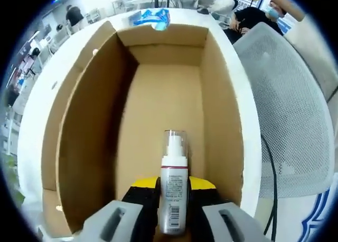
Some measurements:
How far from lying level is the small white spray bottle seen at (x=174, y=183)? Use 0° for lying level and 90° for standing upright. 14 degrees.
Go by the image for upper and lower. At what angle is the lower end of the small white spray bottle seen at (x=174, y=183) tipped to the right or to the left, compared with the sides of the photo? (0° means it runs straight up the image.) 3 degrees left.
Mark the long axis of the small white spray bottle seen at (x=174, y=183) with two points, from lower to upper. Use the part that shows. (x=171, y=234) and (x=176, y=130)
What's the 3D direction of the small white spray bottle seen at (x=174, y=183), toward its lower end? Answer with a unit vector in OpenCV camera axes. [-0.07, 0.83, -0.56]
